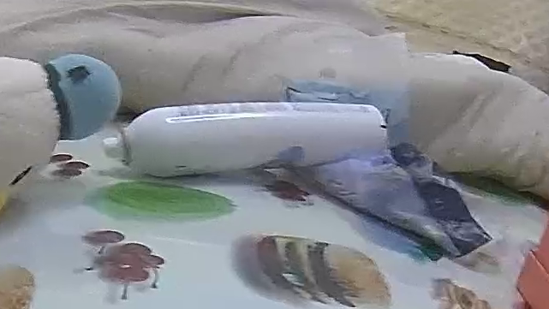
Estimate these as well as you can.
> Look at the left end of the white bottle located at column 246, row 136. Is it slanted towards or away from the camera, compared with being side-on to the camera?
Towards
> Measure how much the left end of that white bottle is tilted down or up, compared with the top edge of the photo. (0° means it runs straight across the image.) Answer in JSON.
{"direction": "down", "degrees": 4}
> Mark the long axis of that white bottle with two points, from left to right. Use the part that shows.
column 106, row 153 and column 386, row 132
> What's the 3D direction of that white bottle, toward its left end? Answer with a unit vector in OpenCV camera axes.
x=-0.94, y=0.08, z=-0.34
